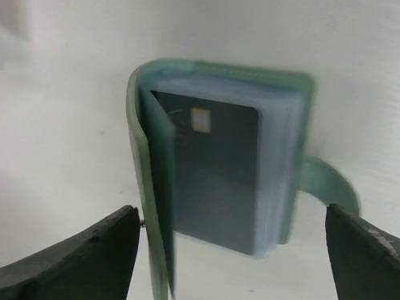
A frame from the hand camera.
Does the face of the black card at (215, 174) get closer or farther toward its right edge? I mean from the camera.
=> closer
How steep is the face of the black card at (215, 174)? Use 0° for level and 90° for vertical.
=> 1 deg
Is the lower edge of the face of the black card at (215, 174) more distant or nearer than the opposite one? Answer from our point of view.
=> more distant
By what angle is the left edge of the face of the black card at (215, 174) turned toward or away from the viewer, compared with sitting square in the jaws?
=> away by 15 deg
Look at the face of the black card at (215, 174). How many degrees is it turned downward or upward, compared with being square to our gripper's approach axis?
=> up by 17 deg
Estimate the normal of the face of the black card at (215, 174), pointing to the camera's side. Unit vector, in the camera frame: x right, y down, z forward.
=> (-0.34, 0.49, -0.80)
